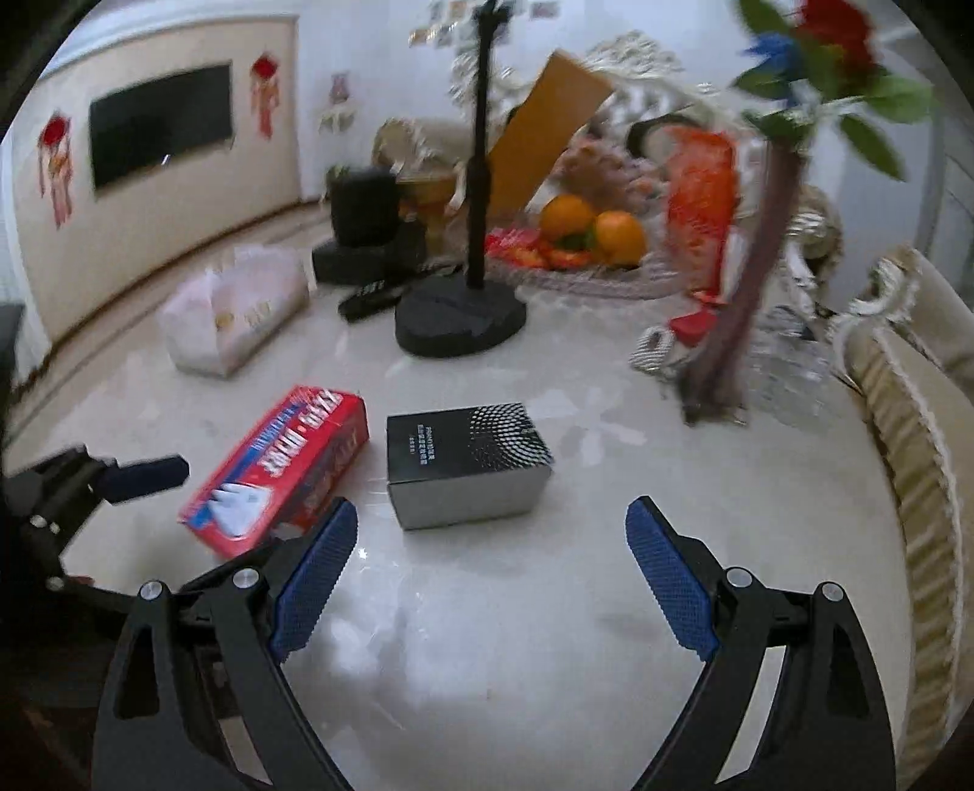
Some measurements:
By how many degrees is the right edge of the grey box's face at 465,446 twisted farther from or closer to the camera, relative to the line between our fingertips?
Farther from the camera by 2 degrees.
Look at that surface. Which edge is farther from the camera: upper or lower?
The upper edge.
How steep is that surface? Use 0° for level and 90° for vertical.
0 degrees.
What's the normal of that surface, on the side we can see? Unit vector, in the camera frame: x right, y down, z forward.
(0.03, -0.75, -0.66)
